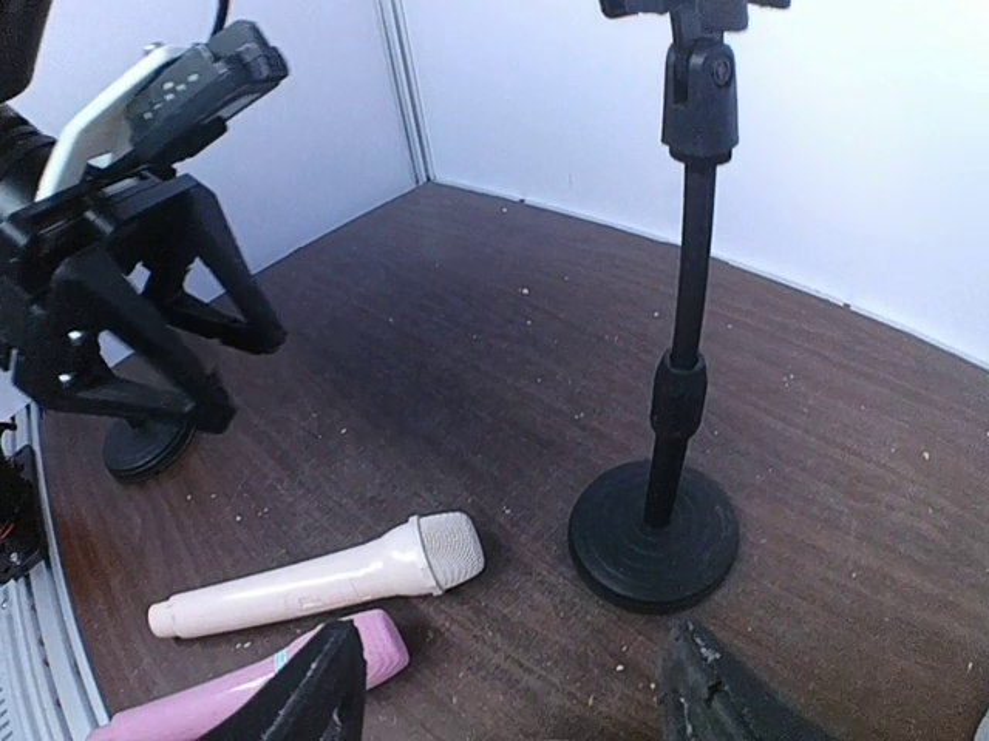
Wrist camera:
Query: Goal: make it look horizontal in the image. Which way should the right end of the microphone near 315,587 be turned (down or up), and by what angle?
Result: turn it down by 15 deg
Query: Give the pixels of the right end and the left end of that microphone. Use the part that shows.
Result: 478,538 and 149,625
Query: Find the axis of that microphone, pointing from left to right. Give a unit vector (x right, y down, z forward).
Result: (0.94, -0.33, 0.04)
